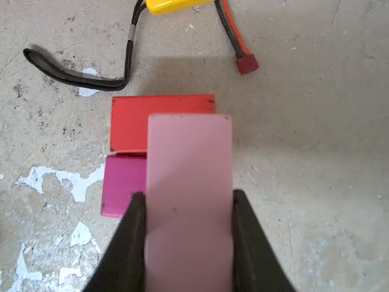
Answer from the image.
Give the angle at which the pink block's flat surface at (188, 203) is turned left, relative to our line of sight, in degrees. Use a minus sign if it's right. -1
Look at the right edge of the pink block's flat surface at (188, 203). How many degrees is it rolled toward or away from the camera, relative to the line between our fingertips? 0°
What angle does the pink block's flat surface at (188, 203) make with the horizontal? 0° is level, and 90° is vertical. 4°
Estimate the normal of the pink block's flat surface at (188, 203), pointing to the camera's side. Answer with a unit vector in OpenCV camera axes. x=0.04, y=0.06, z=-1.00
